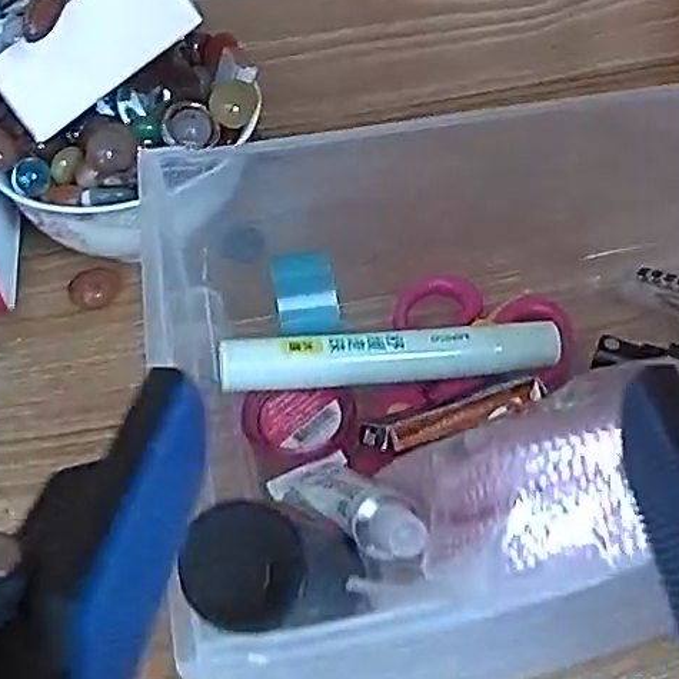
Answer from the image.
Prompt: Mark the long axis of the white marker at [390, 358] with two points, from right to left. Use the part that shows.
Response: [562, 342] and [217, 368]

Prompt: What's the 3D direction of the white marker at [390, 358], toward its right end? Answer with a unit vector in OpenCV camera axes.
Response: (0.98, -0.07, 0.18)

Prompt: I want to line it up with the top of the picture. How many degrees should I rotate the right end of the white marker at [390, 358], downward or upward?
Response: Turn it downward by 4°

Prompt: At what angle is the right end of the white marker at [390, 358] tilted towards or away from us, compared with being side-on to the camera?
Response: Away from us by 14°

